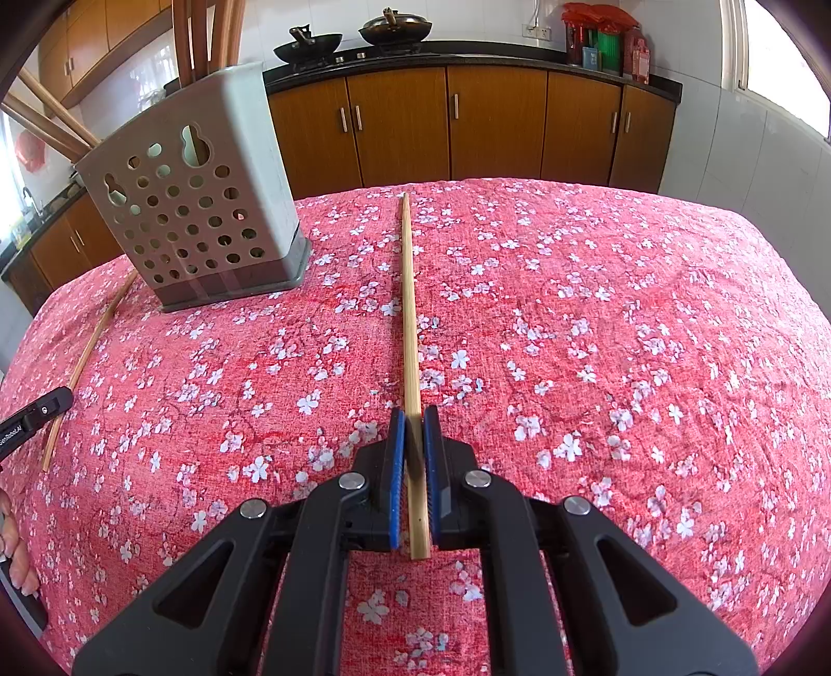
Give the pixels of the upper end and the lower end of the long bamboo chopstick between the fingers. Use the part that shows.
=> [404, 192] and [420, 559]
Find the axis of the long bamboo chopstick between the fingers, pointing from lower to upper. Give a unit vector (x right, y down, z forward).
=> (-0.04, -0.77, 0.63)
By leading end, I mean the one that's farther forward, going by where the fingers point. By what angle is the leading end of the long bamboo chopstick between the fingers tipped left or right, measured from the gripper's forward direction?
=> Left by 3°
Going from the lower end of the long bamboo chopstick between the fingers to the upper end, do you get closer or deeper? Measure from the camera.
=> Deeper
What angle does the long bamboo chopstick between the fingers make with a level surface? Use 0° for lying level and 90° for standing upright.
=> 2°
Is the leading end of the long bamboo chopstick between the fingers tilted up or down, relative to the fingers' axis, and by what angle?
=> Up by 36°
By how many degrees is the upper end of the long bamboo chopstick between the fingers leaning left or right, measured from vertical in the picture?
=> Left by 2°
